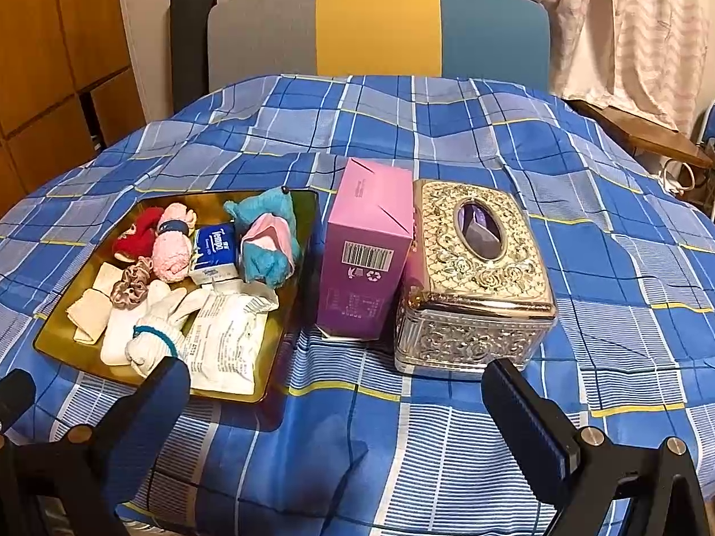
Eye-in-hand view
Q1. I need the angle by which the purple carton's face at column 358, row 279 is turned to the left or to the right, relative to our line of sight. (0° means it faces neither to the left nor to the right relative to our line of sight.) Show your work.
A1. Normal (right, down, forward): [-0.13, 0.67, -0.73]
Result: 10 degrees to the left.

